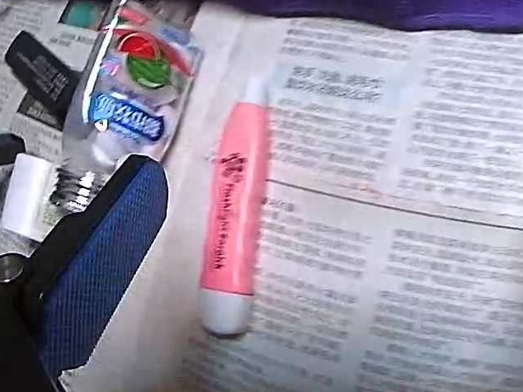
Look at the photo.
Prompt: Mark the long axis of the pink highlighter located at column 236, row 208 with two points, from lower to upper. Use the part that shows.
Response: column 221, row 336 and column 256, row 80

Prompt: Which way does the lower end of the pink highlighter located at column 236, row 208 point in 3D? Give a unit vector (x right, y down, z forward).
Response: x=-0.14, y=0.97, z=-0.18

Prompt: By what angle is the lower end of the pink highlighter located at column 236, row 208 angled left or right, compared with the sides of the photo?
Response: 8° left

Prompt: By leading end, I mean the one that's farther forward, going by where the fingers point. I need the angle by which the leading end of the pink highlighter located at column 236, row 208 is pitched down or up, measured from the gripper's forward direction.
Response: 43° up

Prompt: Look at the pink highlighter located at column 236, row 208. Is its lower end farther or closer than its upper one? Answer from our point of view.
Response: closer

